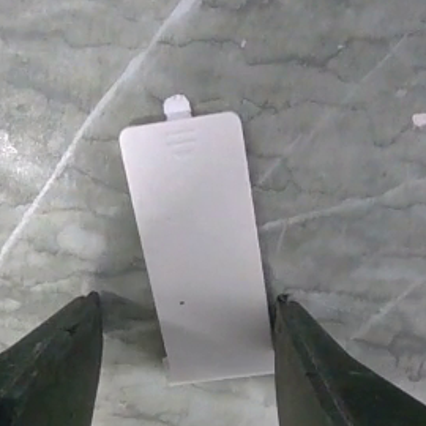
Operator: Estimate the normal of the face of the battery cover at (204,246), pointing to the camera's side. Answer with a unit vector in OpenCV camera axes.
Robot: [-0.02, 0.40, -0.92]
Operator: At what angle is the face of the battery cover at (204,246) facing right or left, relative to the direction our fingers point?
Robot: Left by 1 deg.
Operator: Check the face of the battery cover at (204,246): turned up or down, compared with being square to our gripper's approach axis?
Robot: Up.
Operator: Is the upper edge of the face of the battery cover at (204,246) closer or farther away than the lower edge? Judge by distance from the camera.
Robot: Closer.
